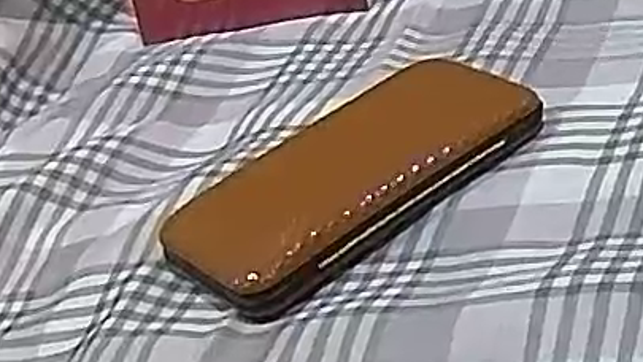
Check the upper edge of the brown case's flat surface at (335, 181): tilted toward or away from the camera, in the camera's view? away from the camera
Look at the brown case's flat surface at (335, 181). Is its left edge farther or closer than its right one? farther
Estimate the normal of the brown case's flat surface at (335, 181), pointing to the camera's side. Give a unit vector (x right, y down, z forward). (-0.26, -0.81, -0.52)
